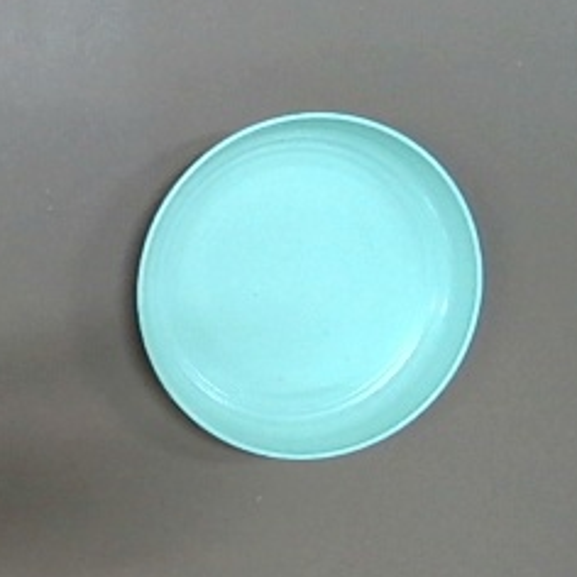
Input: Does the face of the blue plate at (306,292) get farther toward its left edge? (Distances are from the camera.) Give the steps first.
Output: Normal (right, down, forward): (0.37, 0.15, -0.92)
Result: no
